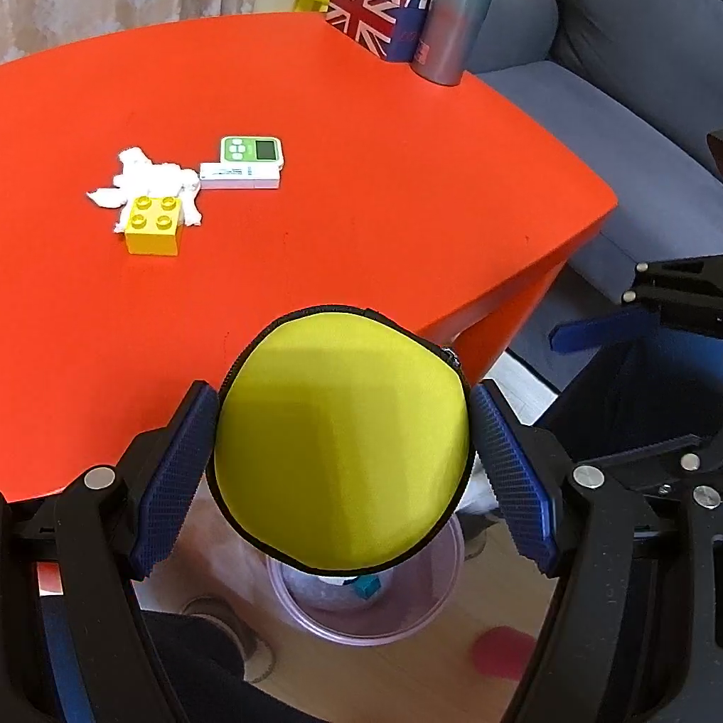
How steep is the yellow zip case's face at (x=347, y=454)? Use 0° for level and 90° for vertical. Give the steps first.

Normal (right, down, forward): (0.03, -0.27, -0.96)
Up: (0.23, -0.47, -0.85)
Result: 18 degrees

